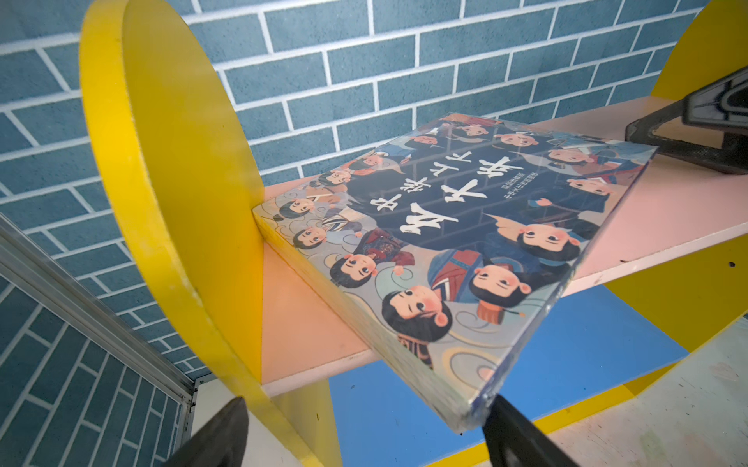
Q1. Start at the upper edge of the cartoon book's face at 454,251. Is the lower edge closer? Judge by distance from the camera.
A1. Yes.

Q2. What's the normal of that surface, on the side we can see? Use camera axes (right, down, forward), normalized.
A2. [-0.13, -0.81, -0.57]

